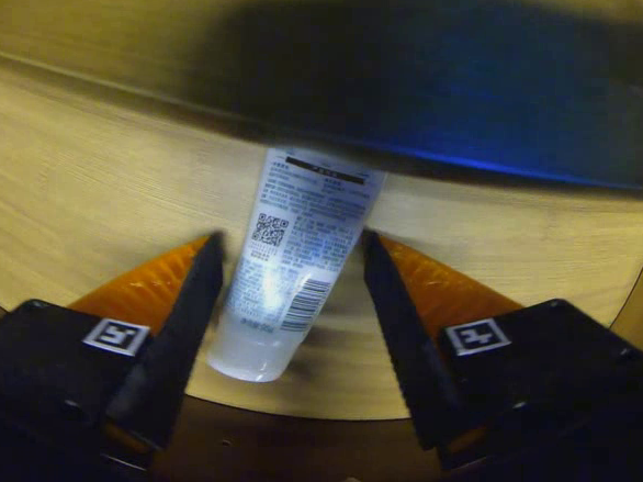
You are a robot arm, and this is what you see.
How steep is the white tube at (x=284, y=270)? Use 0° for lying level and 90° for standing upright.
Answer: 5 degrees.
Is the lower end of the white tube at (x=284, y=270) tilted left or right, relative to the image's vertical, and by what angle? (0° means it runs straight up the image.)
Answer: Left by 17 degrees.
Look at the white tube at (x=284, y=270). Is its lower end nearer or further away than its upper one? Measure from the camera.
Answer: Further away.
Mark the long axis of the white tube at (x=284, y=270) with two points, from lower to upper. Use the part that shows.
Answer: (x=247, y=382) and (x=318, y=152)
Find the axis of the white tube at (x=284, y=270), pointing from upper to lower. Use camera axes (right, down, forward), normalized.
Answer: [-0.24, 0.91, 0.33]
